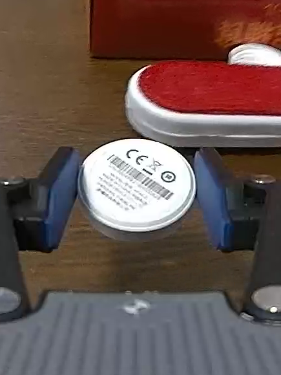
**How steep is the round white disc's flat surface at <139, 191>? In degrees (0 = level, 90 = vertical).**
7°

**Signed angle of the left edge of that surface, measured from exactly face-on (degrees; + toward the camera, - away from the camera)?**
5

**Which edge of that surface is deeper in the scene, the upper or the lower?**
upper

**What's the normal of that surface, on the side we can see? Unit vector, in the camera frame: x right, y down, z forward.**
[0.07, -0.59, -0.80]

